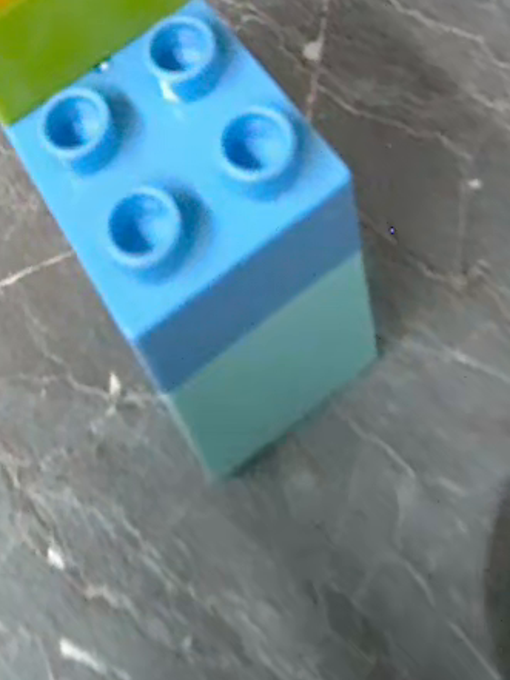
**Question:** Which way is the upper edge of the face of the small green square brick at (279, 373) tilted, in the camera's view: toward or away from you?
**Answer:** toward

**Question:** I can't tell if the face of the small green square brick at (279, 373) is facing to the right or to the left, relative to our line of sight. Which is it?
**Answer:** right

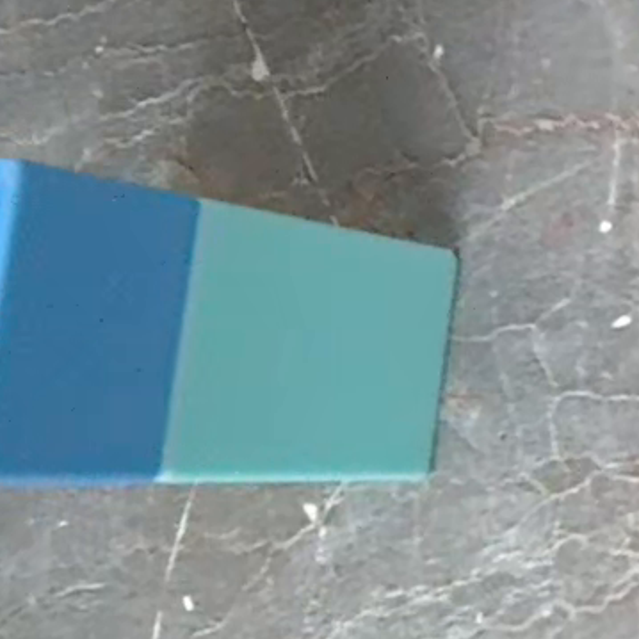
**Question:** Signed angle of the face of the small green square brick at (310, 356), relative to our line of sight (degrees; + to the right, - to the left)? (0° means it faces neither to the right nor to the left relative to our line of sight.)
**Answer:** 39

